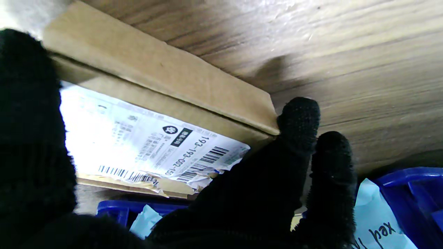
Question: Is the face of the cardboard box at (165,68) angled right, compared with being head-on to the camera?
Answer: yes

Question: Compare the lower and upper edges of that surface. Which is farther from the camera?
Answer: the upper edge

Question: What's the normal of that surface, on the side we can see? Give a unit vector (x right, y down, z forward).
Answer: (0.53, -0.55, -0.64)

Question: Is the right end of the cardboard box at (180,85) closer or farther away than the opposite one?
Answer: farther away

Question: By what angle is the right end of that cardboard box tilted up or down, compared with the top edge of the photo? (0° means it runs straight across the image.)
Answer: down by 23 degrees

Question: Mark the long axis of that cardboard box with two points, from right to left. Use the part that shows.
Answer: (280,129) and (45,27)

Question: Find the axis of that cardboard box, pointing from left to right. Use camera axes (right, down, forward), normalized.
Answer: (0.85, 0.33, 0.41)

